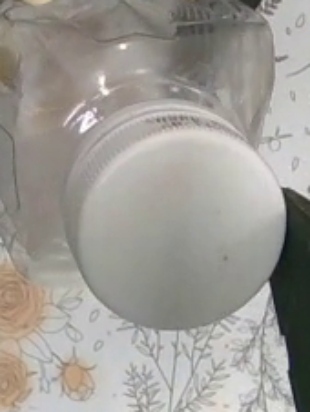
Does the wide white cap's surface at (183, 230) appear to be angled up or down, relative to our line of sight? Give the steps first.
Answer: Normal (right, down, forward): x=0.21, y=0.39, z=-0.90
Result: down
